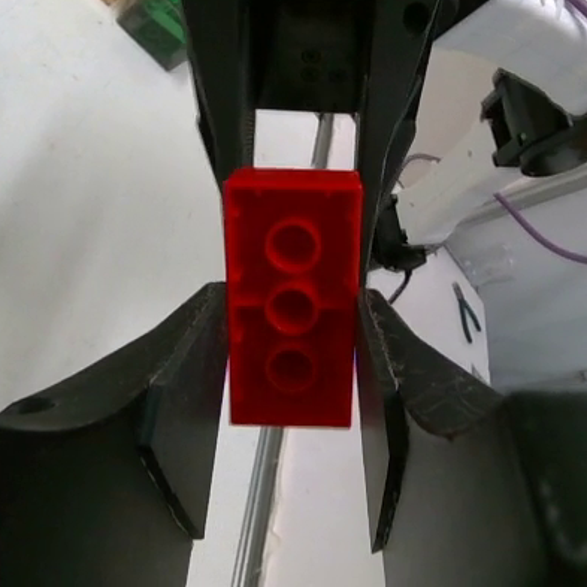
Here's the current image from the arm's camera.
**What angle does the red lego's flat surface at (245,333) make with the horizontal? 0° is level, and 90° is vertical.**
69 degrees.

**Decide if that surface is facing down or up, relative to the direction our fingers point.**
Up.

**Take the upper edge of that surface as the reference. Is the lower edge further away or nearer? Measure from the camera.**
Further away.

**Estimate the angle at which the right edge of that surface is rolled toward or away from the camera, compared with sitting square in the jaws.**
1 degree away from the camera.

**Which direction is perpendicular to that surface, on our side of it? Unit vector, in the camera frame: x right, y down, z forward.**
x=-0.02, y=0.42, z=-0.91

